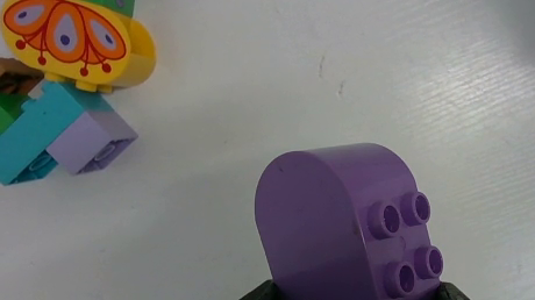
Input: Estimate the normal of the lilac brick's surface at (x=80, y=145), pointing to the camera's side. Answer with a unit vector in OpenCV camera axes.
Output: [-0.18, 0.10, -0.98]
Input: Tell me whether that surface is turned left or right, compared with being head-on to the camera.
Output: left
